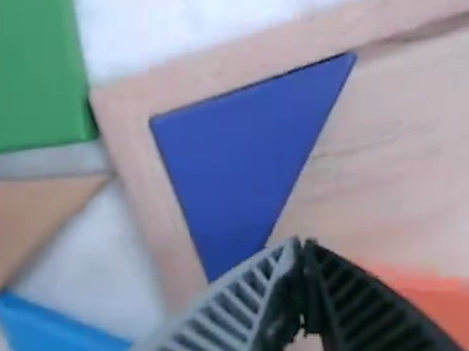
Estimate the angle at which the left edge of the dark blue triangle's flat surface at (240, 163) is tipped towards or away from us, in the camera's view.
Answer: 4° away from us
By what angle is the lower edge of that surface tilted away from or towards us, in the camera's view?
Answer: 7° away from us
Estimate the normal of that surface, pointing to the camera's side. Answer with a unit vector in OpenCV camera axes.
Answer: x=-0.08, y=0.15, z=-0.99
